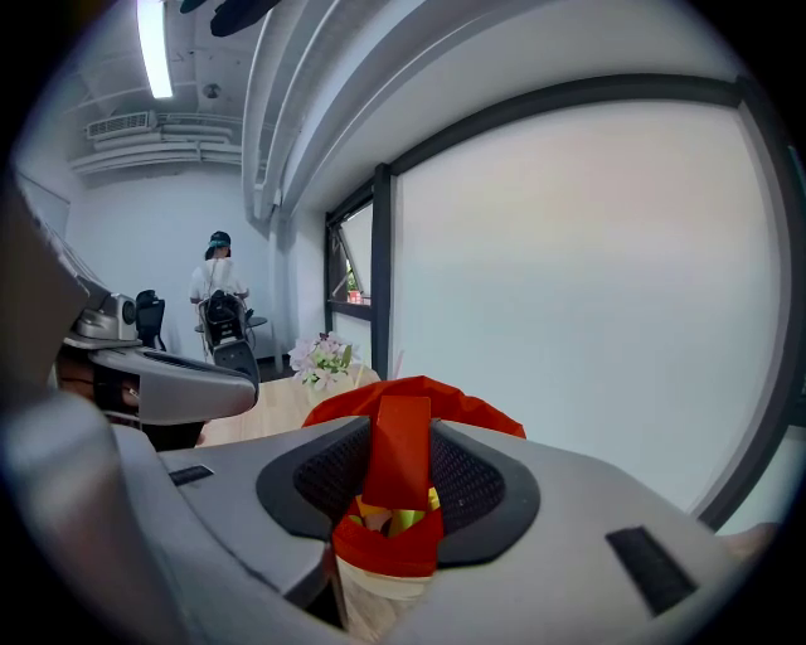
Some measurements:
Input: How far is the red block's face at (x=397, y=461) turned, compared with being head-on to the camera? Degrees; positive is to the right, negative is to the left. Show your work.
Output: Normal (right, down, forward): [-0.03, -0.68, -0.73]
Result: -3
